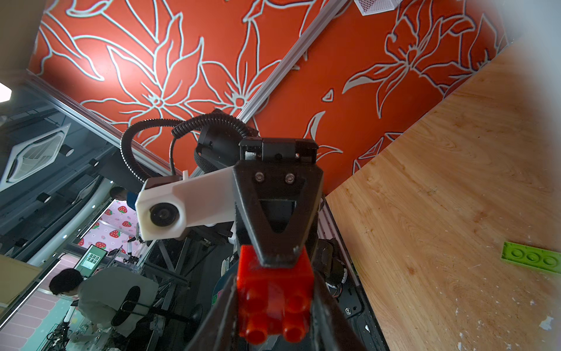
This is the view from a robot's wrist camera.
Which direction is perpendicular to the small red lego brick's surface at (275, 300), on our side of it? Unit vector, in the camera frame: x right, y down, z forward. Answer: [0.11, 0.07, -0.99]
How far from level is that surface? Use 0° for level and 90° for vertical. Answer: 73 deg.
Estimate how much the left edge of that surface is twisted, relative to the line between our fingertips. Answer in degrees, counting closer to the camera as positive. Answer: 5
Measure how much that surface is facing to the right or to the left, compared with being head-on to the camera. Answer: 6 deg right.
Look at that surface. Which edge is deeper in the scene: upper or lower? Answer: Lower.
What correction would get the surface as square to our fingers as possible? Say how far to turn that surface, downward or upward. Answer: Turn it 24 deg down.
